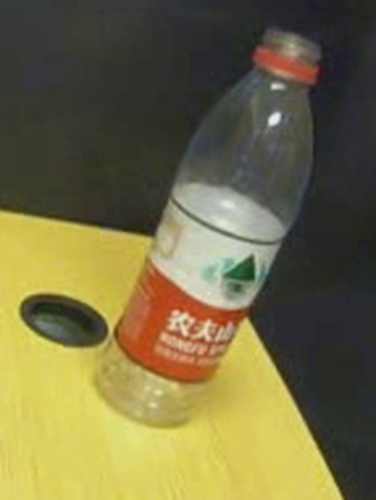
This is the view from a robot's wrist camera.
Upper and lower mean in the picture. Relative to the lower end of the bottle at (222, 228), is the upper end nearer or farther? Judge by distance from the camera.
nearer
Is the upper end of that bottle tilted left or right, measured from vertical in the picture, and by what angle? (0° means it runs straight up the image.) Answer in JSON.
{"direction": "right", "degrees": 23}
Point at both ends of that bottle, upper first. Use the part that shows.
(294, 33) and (129, 416)
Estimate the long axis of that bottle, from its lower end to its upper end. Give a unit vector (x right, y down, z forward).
x=0.37, y=-0.90, z=-0.23
